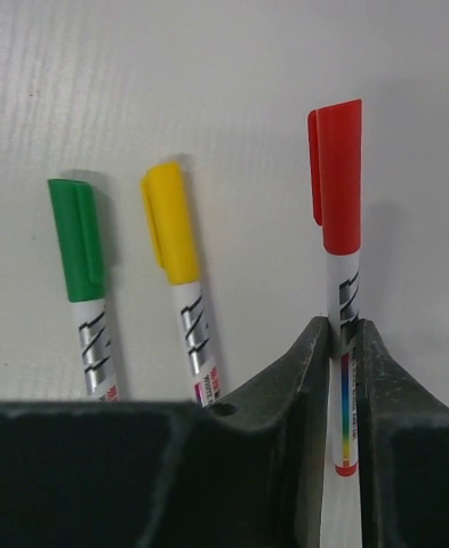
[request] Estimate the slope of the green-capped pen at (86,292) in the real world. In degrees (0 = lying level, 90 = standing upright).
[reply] 3°.
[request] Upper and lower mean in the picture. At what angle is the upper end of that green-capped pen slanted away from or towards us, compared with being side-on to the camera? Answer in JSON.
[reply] {"direction": "towards", "degrees": 6}
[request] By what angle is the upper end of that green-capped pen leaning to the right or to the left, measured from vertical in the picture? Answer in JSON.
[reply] {"direction": "left", "degrees": 8}
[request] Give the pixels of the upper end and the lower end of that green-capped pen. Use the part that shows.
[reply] (70,179) and (103,403)
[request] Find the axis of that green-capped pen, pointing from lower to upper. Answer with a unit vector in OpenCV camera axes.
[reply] x=-0.10, y=-0.99, z=-0.09
